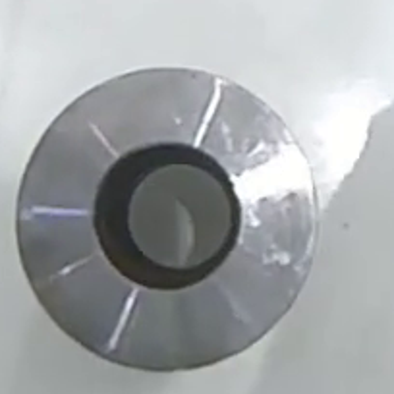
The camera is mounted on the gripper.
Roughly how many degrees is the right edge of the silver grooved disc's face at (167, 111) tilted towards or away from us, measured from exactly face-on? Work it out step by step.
Normal (right, down, forward): x=-0.06, y=-0.03, z=-1.00
Result: 5 degrees towards.
